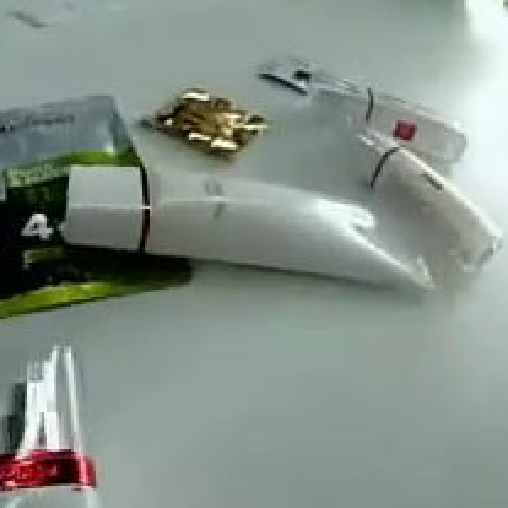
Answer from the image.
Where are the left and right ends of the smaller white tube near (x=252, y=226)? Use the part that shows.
(x=66, y=198) and (x=433, y=271)

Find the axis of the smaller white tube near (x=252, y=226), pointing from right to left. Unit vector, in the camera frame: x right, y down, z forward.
x=-0.93, y=-0.16, z=-0.33

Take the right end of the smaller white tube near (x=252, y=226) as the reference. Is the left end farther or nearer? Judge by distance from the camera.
Nearer

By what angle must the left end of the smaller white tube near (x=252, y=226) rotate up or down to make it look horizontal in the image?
Turn it 11 degrees down

